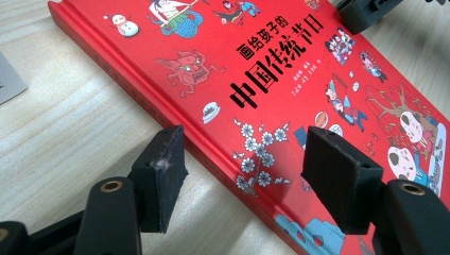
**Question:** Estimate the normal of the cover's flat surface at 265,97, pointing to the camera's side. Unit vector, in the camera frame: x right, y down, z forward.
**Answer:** x=0.35, y=-0.35, z=-0.87

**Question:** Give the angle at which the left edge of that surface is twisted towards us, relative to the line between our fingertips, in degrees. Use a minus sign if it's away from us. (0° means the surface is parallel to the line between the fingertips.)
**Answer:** 21

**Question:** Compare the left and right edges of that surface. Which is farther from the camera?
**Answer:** right

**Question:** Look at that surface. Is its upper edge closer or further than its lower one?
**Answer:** further

